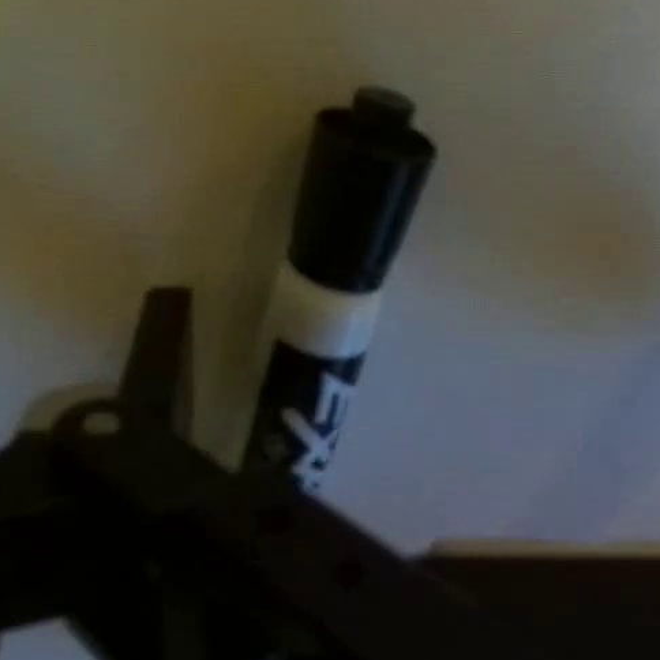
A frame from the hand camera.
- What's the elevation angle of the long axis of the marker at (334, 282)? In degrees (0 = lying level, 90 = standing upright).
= 3°
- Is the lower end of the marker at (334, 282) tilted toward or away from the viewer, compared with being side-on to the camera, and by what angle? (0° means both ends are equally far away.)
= Away by 27°
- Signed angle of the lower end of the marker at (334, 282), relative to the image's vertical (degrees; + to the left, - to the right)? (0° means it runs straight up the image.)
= 14
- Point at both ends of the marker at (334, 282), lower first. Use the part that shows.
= (283, 484) and (383, 88)
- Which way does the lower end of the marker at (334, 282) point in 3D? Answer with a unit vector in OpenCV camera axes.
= x=-0.22, y=0.85, z=0.47
